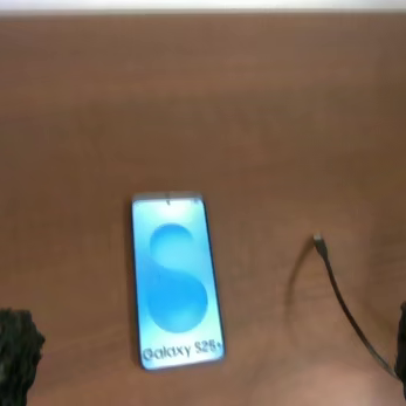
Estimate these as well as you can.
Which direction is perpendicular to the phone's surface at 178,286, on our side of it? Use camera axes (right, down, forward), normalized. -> [0.18, -0.39, -0.90]
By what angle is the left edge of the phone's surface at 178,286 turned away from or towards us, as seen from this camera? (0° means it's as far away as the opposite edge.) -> Towards by 7 deg.
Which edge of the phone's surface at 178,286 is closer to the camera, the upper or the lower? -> Lower.
